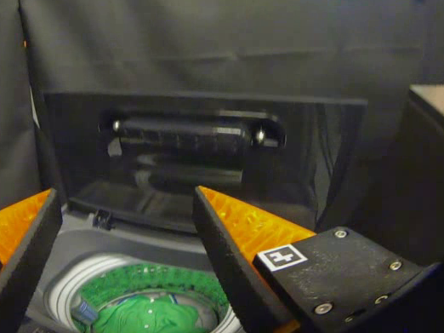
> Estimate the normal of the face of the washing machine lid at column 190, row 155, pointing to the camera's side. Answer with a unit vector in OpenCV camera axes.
[-0.10, 0.58, -0.81]
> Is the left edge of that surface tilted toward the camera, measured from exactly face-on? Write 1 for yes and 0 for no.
0
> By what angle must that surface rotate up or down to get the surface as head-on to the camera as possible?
Turn it 33 degrees up.
